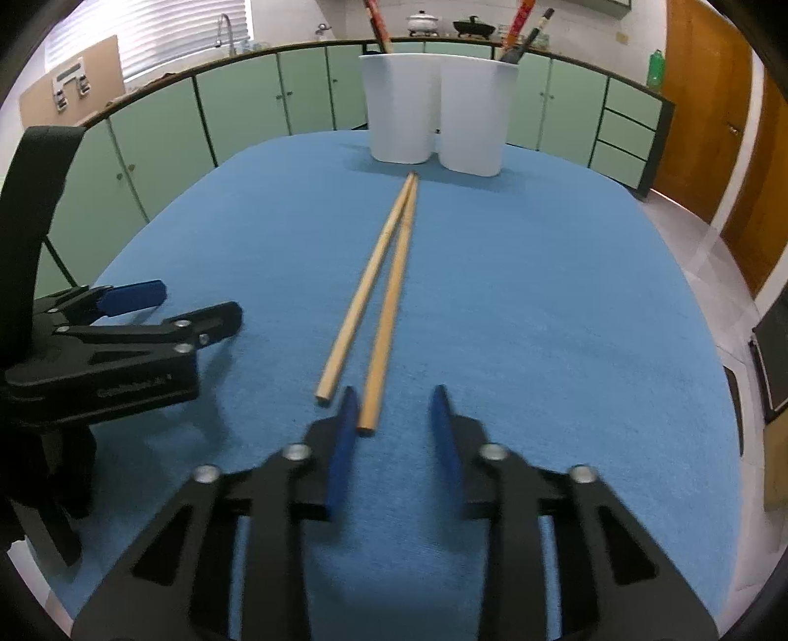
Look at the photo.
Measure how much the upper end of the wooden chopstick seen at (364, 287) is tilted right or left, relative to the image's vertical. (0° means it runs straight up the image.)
Right by 22 degrees.
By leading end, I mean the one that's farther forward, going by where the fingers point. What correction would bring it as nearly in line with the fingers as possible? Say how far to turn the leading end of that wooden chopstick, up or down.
Turn it down by 37 degrees.
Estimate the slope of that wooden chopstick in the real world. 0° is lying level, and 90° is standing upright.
0 degrees.
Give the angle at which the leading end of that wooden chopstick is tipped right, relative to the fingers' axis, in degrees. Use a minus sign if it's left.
15
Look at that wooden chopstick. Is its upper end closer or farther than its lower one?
Farther.
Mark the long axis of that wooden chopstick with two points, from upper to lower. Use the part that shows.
(413, 173) and (320, 404)
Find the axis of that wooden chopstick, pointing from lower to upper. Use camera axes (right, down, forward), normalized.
x=0.22, y=-0.77, z=0.61
